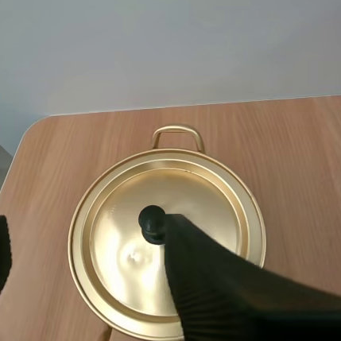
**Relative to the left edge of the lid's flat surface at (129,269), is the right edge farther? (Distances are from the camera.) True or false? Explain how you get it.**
Normal (right, down, forward): x=-0.12, y=-0.53, z=-0.84
Result: False.

